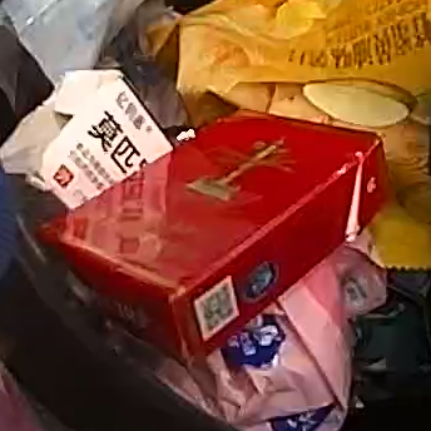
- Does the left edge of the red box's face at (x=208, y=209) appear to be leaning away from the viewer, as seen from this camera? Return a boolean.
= True
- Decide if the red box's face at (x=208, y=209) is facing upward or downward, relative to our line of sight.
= Up.
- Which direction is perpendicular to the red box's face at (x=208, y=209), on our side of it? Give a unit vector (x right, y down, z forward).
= x=-0.13, y=-0.82, z=-0.56
